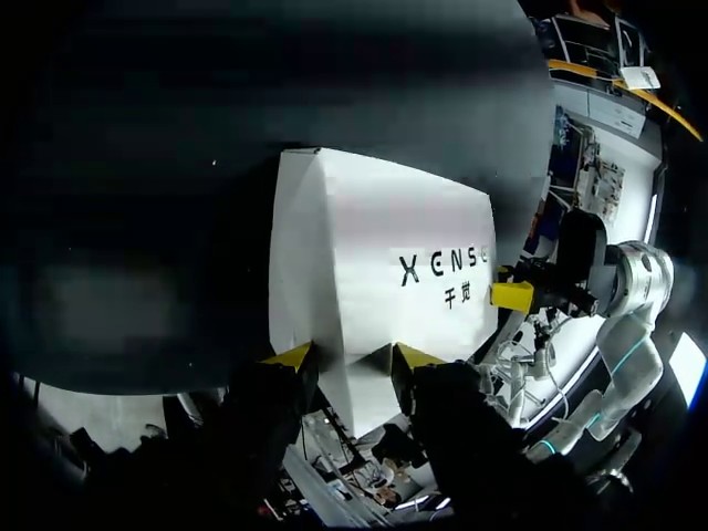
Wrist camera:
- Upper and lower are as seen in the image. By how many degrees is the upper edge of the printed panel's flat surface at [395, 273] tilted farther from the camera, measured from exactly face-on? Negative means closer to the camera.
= -6
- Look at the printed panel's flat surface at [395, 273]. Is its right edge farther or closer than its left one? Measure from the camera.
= Farther
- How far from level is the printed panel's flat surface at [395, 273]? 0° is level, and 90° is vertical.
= 23 degrees
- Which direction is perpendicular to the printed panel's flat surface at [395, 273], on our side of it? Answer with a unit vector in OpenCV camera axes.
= [0.60, 0.05, -0.80]
